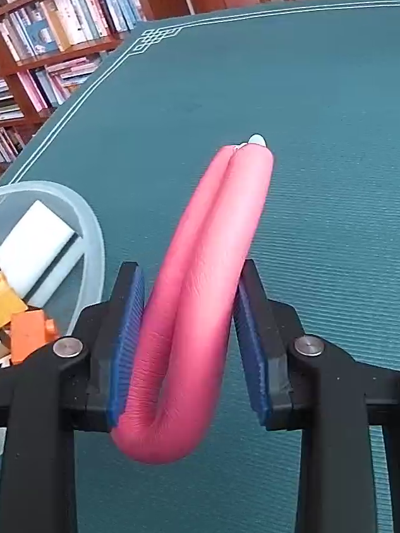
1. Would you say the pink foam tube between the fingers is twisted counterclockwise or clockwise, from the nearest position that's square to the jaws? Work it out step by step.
Ends: upper (245, 139); lower (143, 462)
Axis, lower to upper (right, down, forward): (0.28, -0.92, 0.27)
Fingers: (-0.04, -0.48, 0.88)
Result: Clockwise
